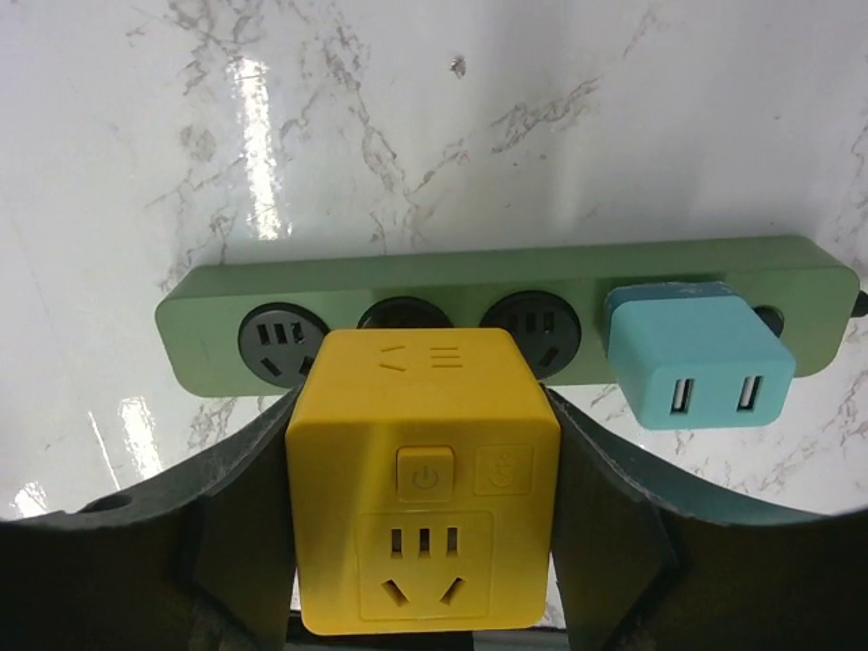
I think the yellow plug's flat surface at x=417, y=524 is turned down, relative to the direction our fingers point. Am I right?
no
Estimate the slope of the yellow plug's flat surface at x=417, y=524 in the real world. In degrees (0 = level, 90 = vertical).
17 degrees
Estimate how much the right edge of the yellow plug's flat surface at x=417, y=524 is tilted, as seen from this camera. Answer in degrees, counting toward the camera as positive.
-2
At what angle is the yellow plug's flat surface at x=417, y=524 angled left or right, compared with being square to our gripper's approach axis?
4 degrees right
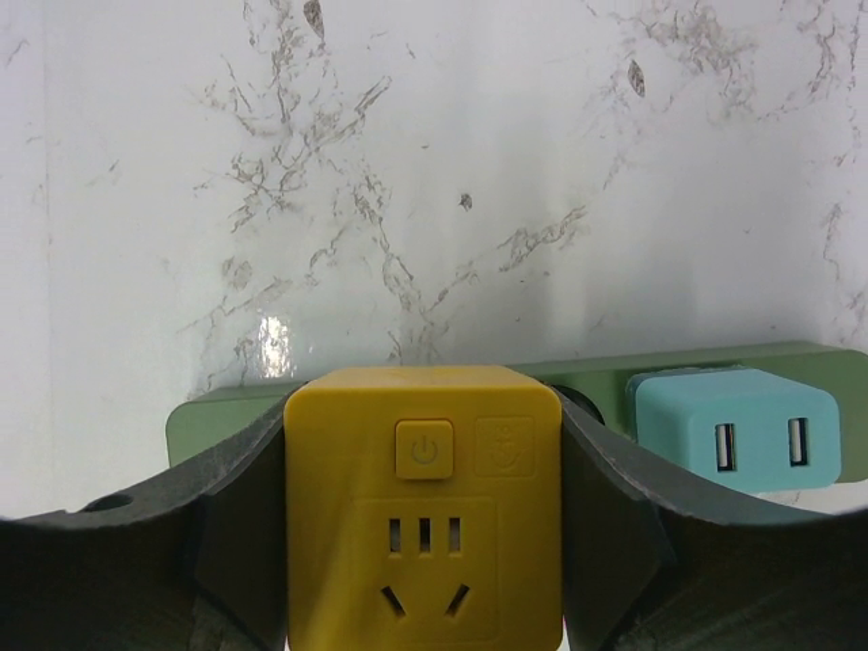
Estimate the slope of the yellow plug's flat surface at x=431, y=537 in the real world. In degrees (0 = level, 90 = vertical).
13 degrees
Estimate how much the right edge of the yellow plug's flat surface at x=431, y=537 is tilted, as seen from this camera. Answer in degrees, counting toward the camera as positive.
-1
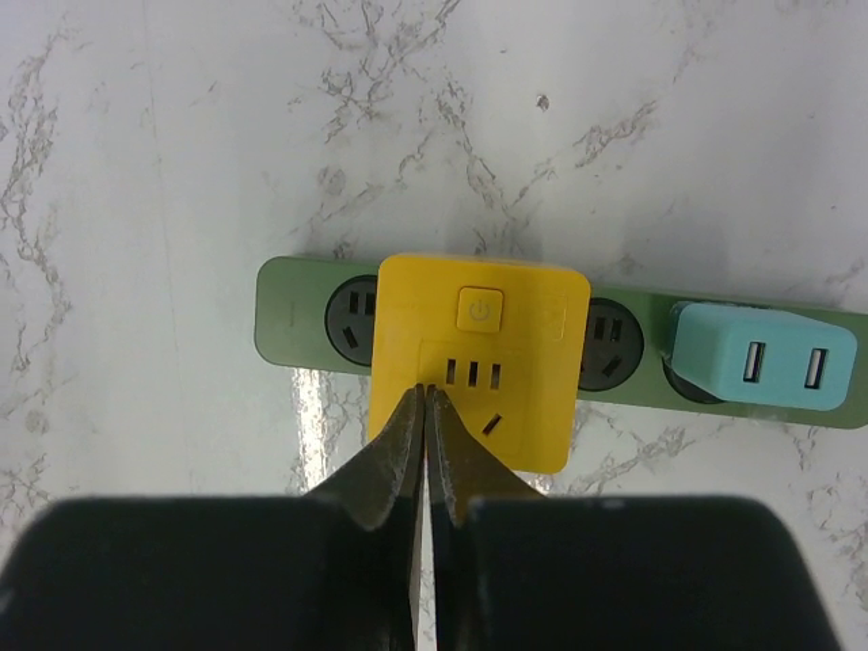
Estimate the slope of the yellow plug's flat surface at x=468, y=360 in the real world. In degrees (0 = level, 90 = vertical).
5 degrees
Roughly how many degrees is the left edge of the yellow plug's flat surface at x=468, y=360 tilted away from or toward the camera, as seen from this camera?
1 degree away
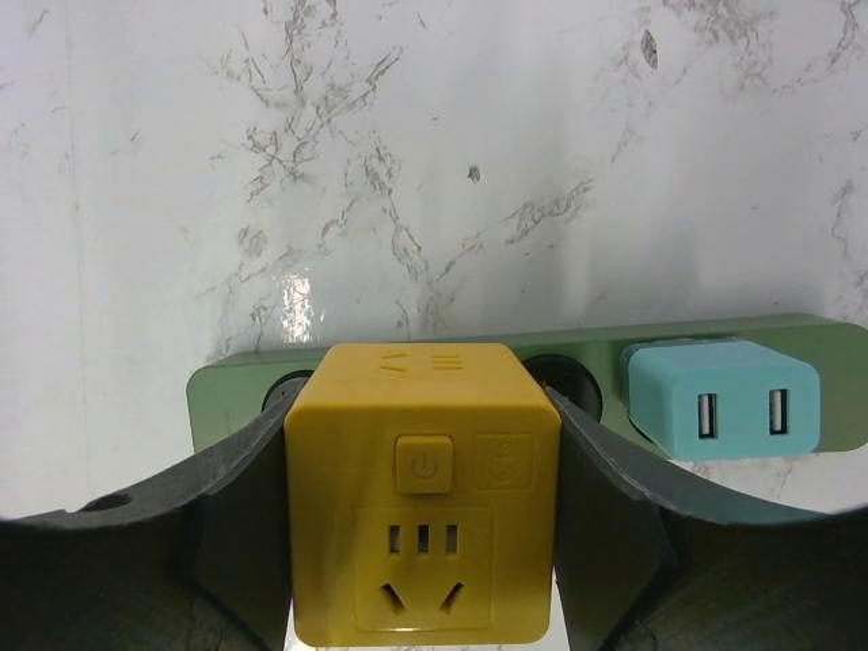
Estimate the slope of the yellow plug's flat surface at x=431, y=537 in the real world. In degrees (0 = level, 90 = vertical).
9 degrees
